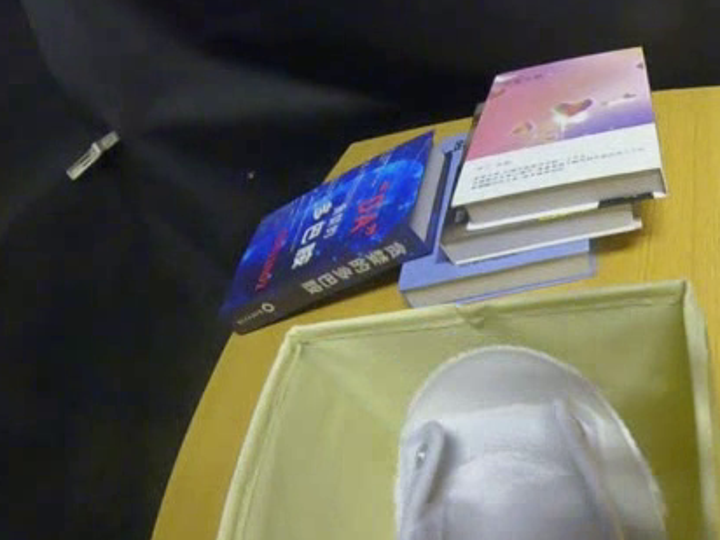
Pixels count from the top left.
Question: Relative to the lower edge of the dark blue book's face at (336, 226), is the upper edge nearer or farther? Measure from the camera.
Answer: farther

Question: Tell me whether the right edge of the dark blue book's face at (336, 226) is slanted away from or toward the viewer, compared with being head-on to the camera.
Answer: toward

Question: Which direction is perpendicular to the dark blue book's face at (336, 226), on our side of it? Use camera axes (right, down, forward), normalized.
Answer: (-0.65, -0.57, -0.51)

